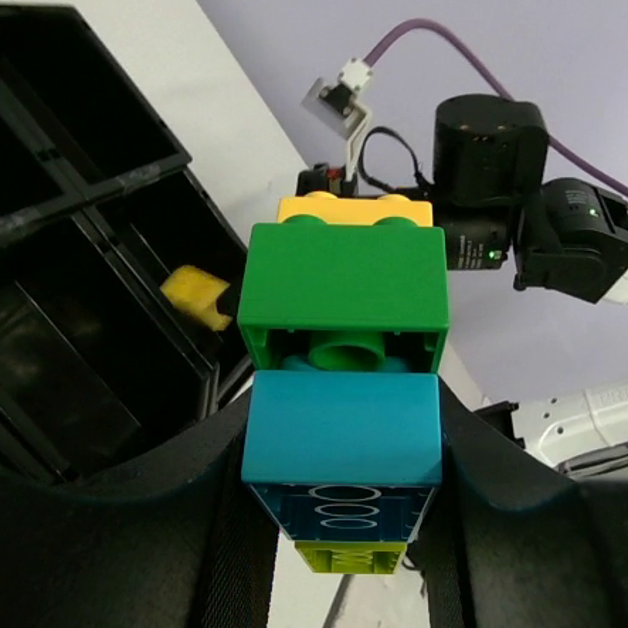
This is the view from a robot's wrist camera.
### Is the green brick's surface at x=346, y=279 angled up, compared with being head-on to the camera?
Yep

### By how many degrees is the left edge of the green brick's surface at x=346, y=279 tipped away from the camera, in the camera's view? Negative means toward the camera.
0

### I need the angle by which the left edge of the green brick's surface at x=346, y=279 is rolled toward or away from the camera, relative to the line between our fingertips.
3° toward

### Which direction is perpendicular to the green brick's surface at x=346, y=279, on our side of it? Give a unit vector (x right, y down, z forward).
x=-0.05, y=-0.51, z=-0.86

